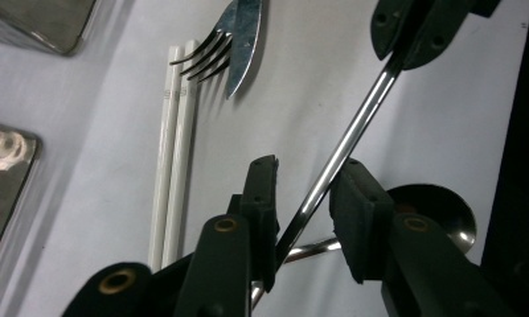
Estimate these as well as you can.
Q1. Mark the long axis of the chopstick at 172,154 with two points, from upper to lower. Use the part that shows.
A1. 184,39 and 162,271

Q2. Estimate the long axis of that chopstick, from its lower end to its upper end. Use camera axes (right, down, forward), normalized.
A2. [0.05, -0.99, 0.13]

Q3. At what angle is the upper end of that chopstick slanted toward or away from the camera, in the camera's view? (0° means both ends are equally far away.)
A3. away by 8 degrees

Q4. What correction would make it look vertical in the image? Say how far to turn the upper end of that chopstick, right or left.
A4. turn it left by 5 degrees

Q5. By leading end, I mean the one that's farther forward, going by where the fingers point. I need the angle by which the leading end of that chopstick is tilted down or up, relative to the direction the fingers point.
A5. up by 65 degrees

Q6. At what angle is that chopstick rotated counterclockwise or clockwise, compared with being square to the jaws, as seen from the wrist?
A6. clockwise by 3 degrees

